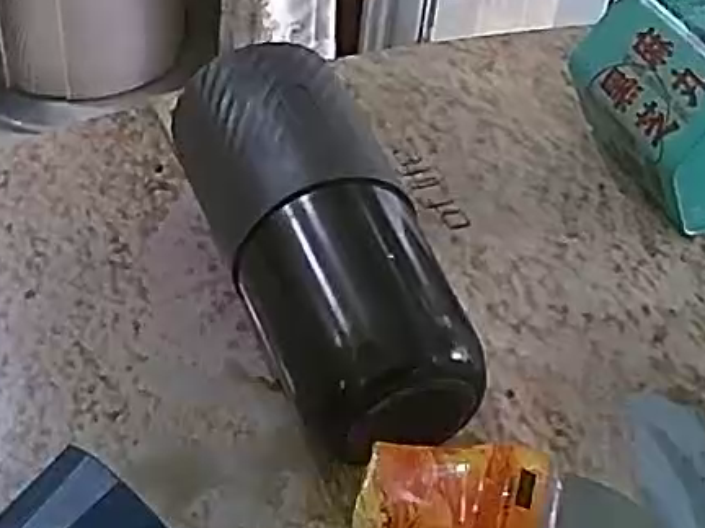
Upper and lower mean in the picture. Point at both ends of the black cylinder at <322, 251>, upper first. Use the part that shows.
<230, 51> and <413, 454>
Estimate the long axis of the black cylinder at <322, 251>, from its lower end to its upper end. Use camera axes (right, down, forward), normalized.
x=-0.35, y=-0.77, z=0.54
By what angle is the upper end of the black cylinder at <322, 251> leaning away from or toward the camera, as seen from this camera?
36° away
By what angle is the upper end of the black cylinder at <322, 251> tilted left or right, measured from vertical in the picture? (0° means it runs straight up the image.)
24° left
